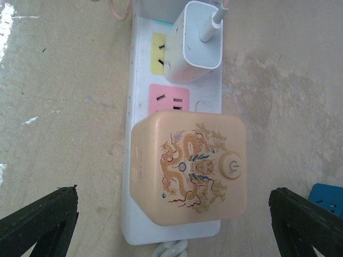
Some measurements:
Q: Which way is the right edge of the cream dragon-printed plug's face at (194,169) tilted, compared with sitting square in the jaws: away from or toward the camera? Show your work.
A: Normal (right, down, forward): x=0.33, y=-0.08, z=-0.94
Line between the fingertips: x=1.00, y=0.00, z=-0.01
Result: Away from the camera
